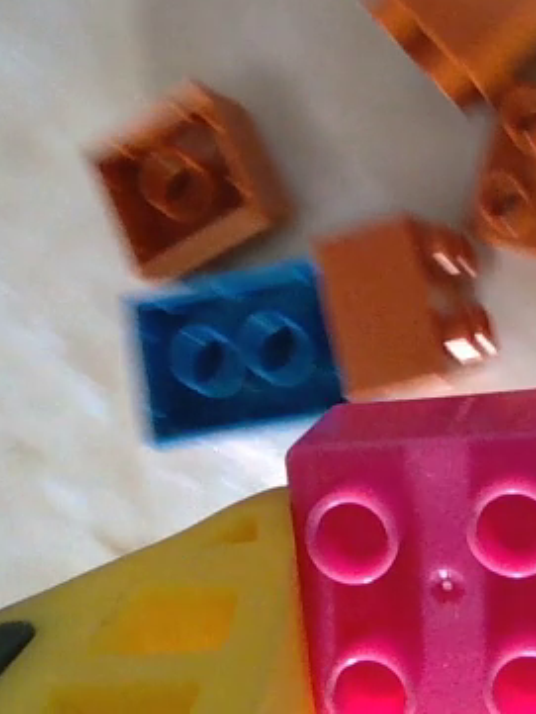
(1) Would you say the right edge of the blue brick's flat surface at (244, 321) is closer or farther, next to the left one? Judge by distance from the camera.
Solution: Closer.
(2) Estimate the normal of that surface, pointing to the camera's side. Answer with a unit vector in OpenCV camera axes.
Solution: x=-0.47, y=0.03, z=-0.88
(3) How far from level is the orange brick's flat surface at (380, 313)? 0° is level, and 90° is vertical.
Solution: 1°.
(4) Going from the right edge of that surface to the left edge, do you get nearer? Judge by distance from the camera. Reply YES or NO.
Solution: NO
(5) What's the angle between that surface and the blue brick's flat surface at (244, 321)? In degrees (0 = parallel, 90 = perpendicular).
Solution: 2°.
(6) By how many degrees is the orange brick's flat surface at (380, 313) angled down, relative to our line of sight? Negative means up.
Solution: 0
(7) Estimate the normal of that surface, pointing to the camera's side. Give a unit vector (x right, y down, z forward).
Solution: x=-0.46, y=0.06, z=-0.89
